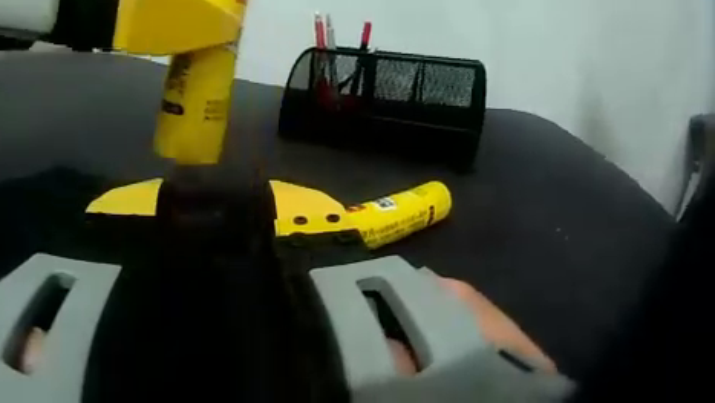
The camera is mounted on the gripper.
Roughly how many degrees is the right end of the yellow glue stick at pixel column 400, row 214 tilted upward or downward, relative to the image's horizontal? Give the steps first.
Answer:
Ends: right column 450, row 196; left column 348, row 229
Result: 18° up
